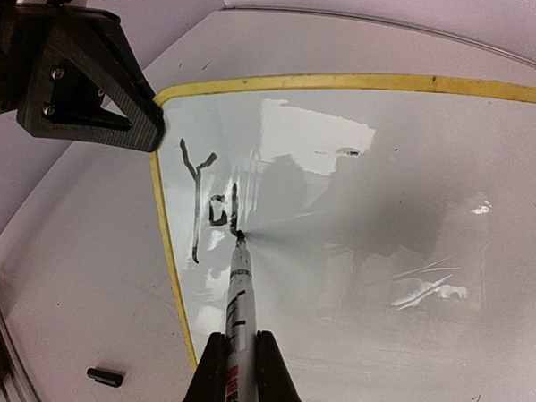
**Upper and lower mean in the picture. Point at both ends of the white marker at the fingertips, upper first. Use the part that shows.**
(240,231) and (240,401)

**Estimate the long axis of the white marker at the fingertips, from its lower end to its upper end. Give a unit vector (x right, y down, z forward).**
(-0.08, -0.47, 0.88)

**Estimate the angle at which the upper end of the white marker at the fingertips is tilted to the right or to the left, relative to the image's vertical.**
0 deg.

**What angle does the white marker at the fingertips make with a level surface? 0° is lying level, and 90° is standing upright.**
28 deg.

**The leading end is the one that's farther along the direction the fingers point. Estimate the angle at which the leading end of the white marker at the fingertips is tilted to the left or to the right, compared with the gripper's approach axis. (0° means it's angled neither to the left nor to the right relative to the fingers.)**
0 deg.

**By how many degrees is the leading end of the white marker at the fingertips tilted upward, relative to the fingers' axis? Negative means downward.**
0

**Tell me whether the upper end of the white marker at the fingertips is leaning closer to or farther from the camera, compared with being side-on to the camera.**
Farther.

